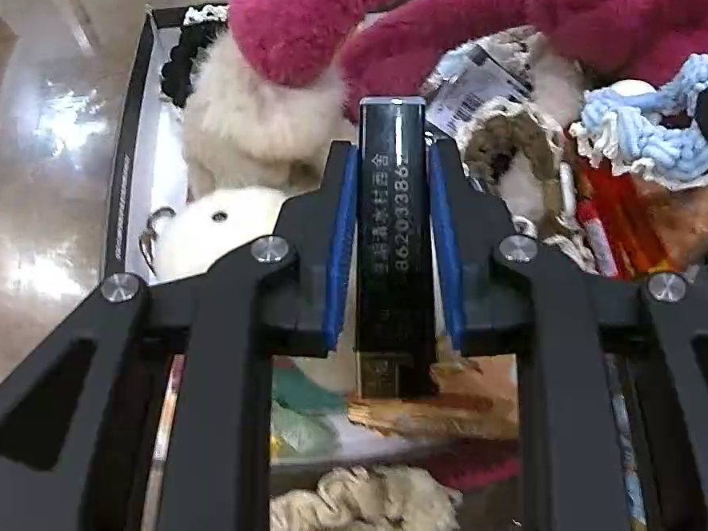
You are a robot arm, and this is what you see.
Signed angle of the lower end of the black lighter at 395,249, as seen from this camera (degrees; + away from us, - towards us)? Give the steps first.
Ends: lower 400,398; upper 390,98
Axis, upper to lower (right, down, forward): [0.00, 1.00, -0.06]
Result: -6
